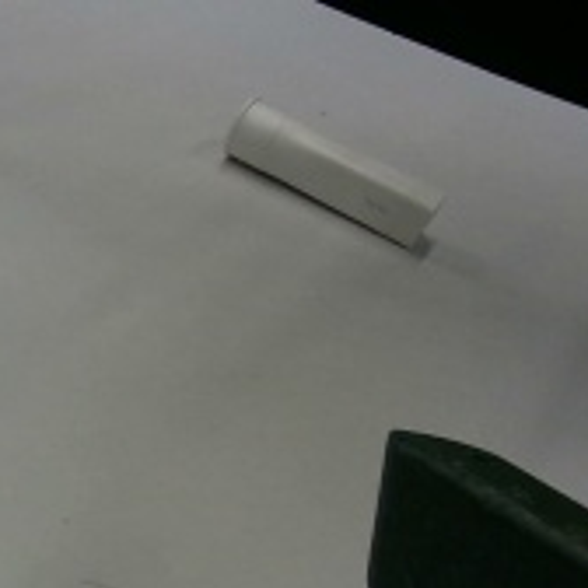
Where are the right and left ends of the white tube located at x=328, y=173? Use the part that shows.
x=429, y=221 and x=232, y=127

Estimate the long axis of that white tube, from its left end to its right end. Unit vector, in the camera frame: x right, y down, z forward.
(0.86, 0.50, -0.13)

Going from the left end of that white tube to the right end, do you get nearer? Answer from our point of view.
Yes.

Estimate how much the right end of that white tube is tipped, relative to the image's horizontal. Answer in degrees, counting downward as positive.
25

